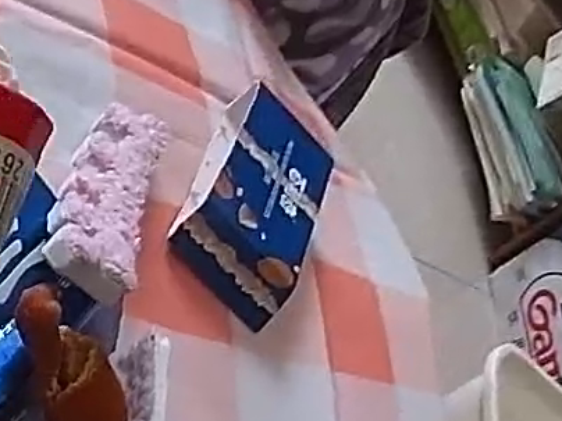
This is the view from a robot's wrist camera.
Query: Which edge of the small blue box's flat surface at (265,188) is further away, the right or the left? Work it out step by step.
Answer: Normal (right, down, forward): [0.72, -0.42, -0.55]
Result: right
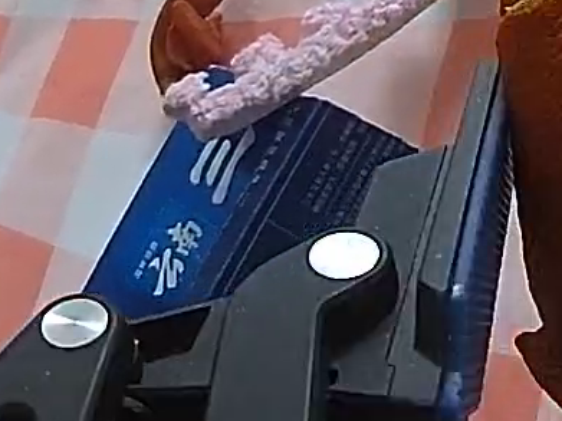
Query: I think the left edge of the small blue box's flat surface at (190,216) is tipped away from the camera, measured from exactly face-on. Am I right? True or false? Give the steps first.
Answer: Normal (right, down, forward): [-0.53, -0.33, -0.78]
Result: true
